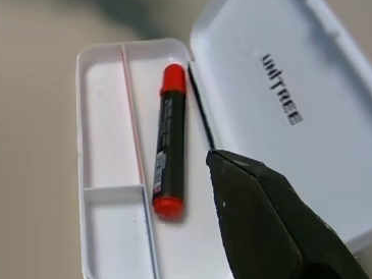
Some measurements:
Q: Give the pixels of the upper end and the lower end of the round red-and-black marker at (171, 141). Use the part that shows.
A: (173, 64) and (168, 218)
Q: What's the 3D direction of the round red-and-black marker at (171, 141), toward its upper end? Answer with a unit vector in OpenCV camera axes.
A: (0.00, -0.78, 0.62)
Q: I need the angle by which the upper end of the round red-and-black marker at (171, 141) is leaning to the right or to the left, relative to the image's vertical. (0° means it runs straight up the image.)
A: 2° right.
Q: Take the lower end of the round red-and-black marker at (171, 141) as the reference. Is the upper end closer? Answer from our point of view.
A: No.
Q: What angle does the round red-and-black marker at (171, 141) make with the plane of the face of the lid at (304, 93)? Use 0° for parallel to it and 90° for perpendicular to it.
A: 7°.
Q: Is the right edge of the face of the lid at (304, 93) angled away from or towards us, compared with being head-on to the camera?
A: Towards.
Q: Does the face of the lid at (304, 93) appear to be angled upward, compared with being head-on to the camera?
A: Yes.
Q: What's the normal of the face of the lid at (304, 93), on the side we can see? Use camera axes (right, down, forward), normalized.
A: (-0.86, -0.21, -0.46)
